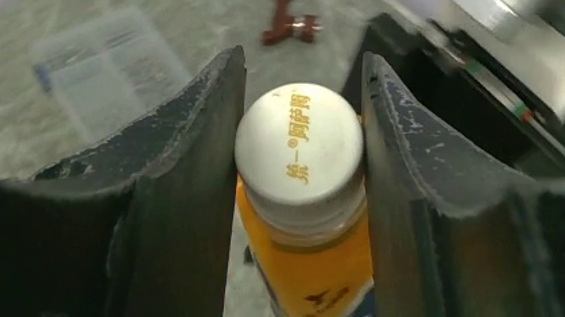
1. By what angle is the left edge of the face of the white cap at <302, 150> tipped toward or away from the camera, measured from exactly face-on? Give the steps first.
Normal (right, down, forward): x=-0.11, y=-0.35, z=-0.93
Result: Away by 5°
